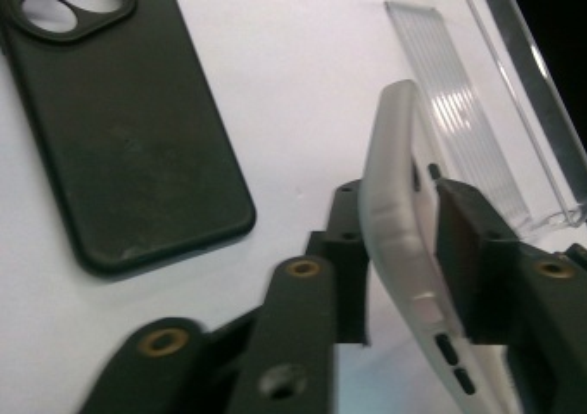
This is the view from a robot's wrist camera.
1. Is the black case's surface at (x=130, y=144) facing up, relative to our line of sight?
yes
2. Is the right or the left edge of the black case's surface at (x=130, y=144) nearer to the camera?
the left edge
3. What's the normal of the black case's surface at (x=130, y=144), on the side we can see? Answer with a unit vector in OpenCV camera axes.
x=0.47, y=-0.29, z=-0.84
